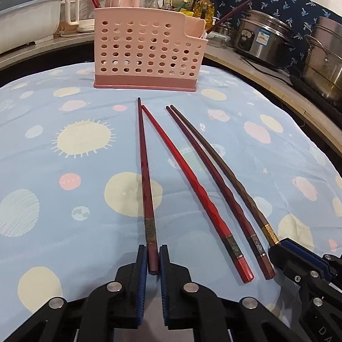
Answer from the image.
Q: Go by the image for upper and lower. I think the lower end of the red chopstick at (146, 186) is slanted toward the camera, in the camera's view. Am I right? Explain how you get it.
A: Ends: lower (154, 274); upper (138, 97)
Axis, upper to lower (right, down, forward): x=0.15, y=0.73, z=-0.66
Result: yes
